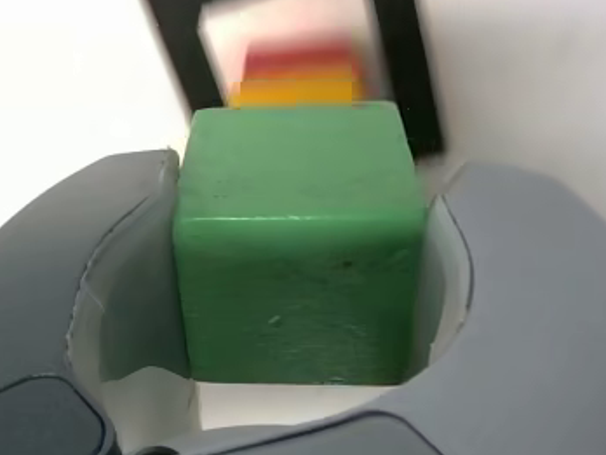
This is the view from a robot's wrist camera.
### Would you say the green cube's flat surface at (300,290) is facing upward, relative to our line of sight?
Nope.

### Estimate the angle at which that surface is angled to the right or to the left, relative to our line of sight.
2° right.

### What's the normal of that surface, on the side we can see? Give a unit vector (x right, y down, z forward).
(0.03, 0.54, -0.84)

